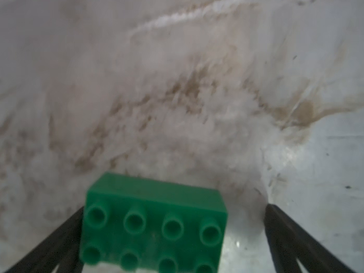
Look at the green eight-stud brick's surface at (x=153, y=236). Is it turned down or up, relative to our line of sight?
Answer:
down
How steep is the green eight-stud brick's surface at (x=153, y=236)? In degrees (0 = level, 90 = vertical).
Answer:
3°
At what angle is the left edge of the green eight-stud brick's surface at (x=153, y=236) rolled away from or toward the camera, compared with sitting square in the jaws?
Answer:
toward the camera by 2°
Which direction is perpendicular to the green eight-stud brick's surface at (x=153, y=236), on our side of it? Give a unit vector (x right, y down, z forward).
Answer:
[0.04, 0.14, -0.99]
